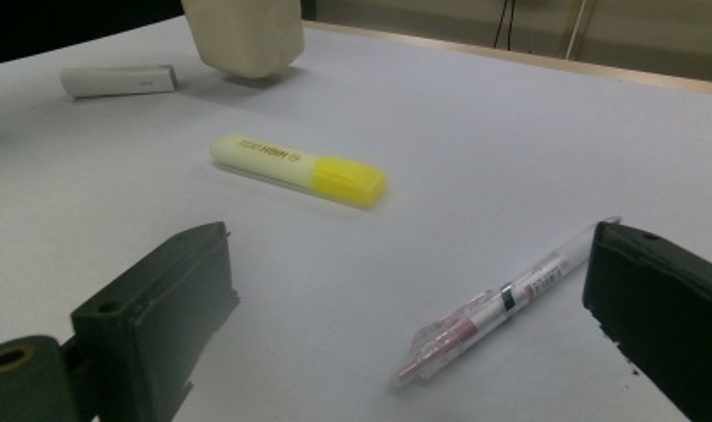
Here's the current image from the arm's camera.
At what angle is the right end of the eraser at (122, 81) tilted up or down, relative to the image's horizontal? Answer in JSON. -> {"direction": "up", "degrees": 3}
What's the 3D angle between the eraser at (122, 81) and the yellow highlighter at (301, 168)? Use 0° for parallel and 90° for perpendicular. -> 34 deg
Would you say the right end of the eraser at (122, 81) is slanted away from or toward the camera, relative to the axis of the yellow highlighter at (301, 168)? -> away
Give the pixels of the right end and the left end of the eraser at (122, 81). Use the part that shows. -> (175, 78) and (62, 84)
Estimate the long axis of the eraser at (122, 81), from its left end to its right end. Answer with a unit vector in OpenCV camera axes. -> x=0.99, y=-0.09, z=0.07
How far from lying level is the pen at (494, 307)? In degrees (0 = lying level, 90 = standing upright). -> 2 deg
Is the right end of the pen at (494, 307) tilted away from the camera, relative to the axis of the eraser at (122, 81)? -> yep
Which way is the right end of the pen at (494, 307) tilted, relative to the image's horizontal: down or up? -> up
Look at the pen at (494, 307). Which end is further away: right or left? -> right
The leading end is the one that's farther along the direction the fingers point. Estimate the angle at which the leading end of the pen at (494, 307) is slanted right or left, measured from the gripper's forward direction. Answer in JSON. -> {"direction": "right", "degrees": 61}
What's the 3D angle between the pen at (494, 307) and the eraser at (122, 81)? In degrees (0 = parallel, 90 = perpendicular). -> 24 deg
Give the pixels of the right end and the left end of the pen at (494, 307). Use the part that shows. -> (604, 234) and (392, 375)
